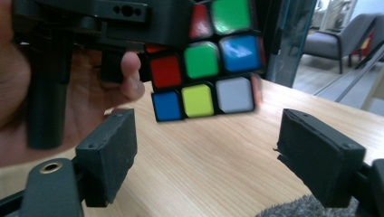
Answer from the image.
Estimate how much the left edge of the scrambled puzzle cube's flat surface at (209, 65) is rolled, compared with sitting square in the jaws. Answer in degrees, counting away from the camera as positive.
12
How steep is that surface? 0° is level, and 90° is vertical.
74°
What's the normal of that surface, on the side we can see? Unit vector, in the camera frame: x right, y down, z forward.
x=-0.19, y=0.21, z=-0.96
